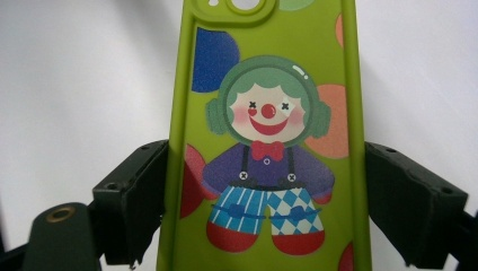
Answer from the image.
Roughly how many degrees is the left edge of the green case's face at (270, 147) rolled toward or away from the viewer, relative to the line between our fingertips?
3° away
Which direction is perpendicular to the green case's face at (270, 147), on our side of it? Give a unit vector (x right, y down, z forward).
x=-0.05, y=-0.18, z=-0.98
